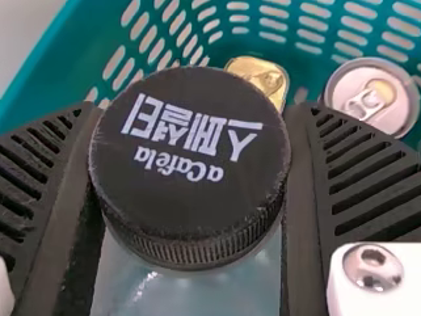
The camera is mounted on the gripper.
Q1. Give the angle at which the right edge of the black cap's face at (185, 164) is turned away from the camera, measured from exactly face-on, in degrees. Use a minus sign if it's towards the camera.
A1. -6

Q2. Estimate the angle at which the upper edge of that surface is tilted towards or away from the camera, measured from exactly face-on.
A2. 28 deg away from the camera

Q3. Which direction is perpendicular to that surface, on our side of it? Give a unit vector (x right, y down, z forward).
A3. (-0.05, -0.48, -0.88)

